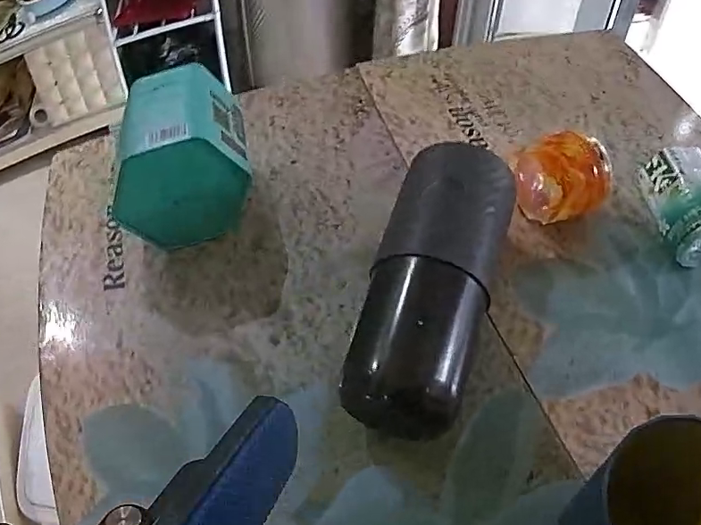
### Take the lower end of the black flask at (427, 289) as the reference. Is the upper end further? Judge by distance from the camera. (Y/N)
Y

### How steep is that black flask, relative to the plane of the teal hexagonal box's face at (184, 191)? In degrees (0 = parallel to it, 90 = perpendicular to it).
56°.

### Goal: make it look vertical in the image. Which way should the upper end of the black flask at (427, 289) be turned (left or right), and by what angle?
Turn it 14° left.

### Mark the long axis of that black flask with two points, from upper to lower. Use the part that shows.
(466, 143) and (394, 436)

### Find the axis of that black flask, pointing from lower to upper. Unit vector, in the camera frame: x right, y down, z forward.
x=0.29, y=-0.86, z=0.42

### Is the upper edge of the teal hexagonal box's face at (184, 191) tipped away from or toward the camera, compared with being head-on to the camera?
Toward.

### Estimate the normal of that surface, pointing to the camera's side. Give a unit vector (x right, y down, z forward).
x=0.27, y=0.77, z=-0.58

